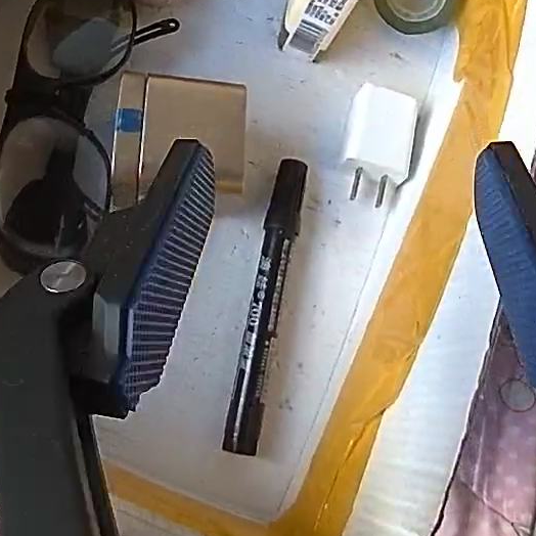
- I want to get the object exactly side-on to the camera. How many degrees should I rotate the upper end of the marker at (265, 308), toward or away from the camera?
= Turn it 7° toward the camera
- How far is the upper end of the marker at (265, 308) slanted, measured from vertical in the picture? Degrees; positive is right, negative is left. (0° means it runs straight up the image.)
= 11
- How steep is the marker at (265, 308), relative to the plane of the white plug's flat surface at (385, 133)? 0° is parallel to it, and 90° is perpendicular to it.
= 1°
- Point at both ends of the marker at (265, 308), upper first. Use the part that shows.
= (294, 160) and (236, 454)
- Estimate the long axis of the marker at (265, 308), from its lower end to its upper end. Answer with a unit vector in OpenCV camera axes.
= x=0.20, y=-0.97, z=0.17
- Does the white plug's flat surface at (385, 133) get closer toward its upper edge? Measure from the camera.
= No
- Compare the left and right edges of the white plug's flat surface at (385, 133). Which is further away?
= Right
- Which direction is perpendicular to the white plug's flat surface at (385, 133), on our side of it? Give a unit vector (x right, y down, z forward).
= x=0.14, y=-0.16, z=-0.98
